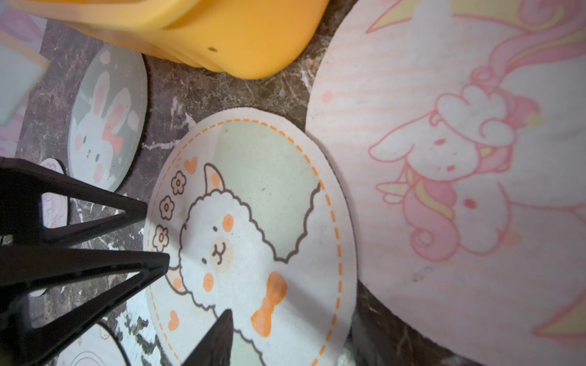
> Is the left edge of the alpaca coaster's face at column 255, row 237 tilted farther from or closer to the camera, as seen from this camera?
Farther from the camera.
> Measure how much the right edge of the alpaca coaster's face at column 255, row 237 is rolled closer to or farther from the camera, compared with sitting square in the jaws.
27 deg closer to the camera.
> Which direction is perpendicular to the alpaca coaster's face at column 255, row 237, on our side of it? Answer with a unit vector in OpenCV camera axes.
(-0.44, -0.10, -0.89)
